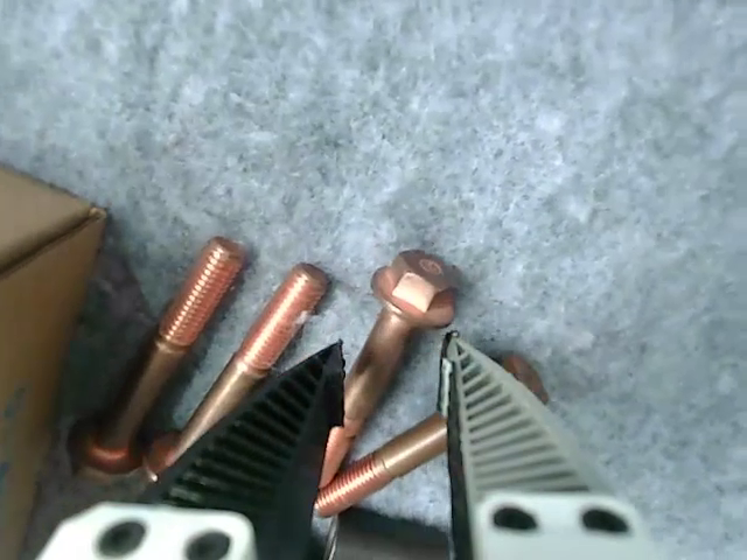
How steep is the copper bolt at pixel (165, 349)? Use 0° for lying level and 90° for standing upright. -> 4°
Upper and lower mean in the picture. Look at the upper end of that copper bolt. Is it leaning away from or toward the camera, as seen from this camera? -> toward the camera
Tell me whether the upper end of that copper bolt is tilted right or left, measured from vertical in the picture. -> right
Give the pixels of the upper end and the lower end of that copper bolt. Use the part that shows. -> (232, 240) and (88, 474)
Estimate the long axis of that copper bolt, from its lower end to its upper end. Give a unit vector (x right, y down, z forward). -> x=0.57, y=-0.77, z=-0.31
